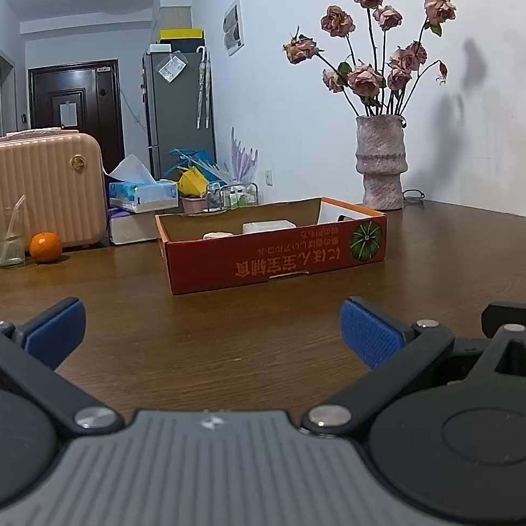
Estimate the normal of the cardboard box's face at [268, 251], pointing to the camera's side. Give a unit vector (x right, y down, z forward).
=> x=0.32, y=0.29, z=-0.90
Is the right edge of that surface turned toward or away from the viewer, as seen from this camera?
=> away from the viewer
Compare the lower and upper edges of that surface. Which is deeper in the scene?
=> the lower edge
